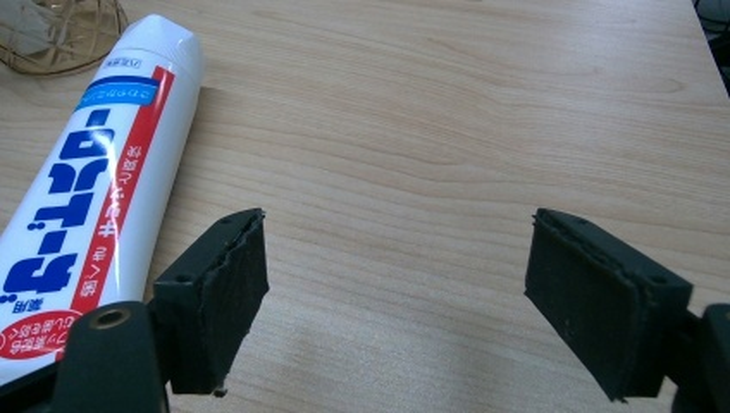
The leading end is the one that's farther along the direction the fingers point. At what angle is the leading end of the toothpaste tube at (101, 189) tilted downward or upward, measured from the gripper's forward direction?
47° upward.
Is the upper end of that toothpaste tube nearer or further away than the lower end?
Further away.
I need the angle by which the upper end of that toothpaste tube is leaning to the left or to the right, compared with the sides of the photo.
24° to the right.
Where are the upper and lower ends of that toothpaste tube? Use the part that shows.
(174, 22) and (13, 388)
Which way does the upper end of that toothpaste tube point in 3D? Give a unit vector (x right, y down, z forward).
[0.08, -0.90, 0.43]
